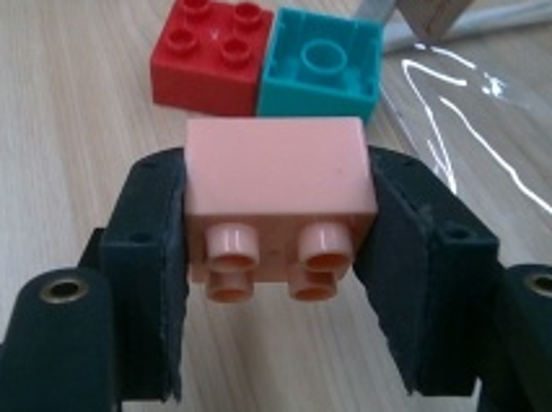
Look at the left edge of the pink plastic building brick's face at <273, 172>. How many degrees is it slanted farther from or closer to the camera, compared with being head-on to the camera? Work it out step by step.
Normal (right, down, forward): (0.07, -0.51, -0.86)
Result: closer to the camera by 5 deg
